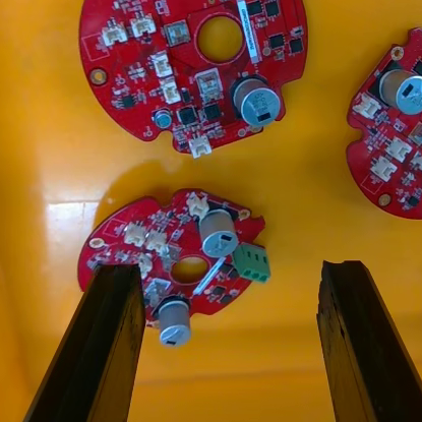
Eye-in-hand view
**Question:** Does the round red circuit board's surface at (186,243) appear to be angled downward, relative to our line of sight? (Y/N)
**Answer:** Y

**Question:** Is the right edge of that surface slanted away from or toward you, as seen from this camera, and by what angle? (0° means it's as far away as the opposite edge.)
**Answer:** 7° away from me

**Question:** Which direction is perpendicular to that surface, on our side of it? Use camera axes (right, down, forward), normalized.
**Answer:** (0.13, 0.66, -0.74)

